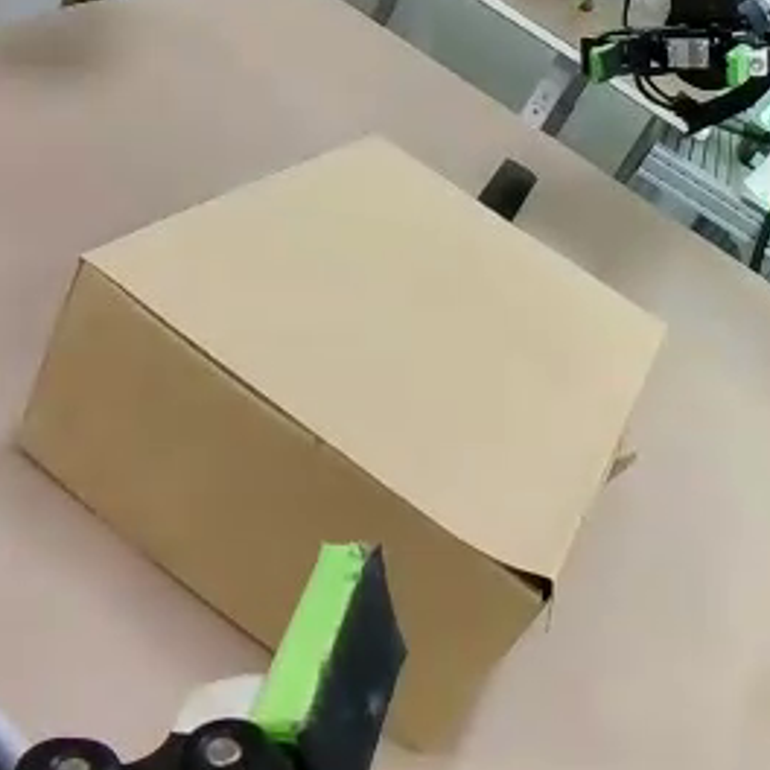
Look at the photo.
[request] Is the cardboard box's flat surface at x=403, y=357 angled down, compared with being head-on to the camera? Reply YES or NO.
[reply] NO
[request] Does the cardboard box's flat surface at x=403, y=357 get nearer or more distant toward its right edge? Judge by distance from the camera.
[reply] More distant.
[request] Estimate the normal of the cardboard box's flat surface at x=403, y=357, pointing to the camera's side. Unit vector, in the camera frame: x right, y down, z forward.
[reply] x=0.46, y=-0.71, z=-0.53
